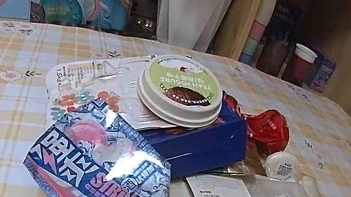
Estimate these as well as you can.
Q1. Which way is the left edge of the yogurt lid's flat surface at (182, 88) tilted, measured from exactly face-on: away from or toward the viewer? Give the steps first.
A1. Normal (right, down, forward): (0.30, -0.69, -0.66)
Result: toward the viewer

